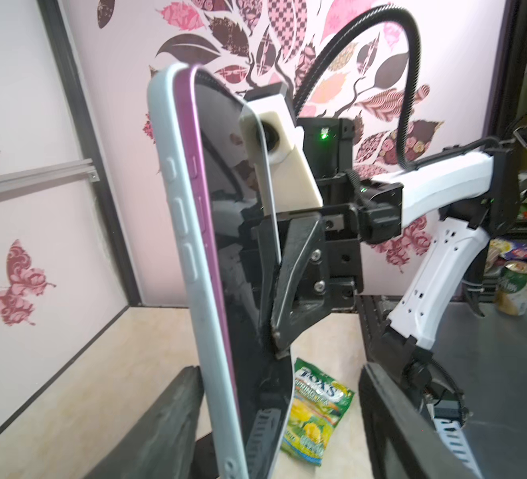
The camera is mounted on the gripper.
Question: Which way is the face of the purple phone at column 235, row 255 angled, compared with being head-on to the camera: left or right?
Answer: Right.

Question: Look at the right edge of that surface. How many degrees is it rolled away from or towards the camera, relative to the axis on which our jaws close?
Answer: 76° away.

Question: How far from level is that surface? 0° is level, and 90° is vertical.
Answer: 85°.

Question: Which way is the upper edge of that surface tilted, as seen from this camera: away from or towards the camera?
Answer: Away.

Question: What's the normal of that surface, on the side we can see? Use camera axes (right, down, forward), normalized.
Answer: (0.96, -0.11, -0.26)

